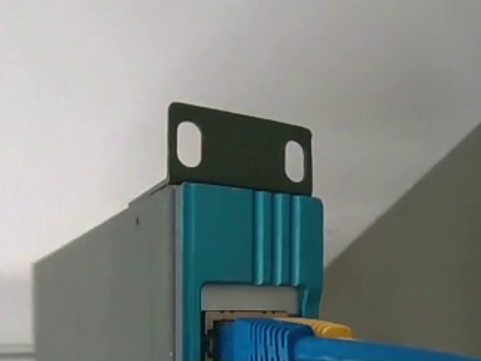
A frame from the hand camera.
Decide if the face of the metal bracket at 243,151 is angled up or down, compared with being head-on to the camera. up
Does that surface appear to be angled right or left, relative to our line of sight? right
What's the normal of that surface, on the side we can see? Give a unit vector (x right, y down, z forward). [0.43, -0.27, -0.86]
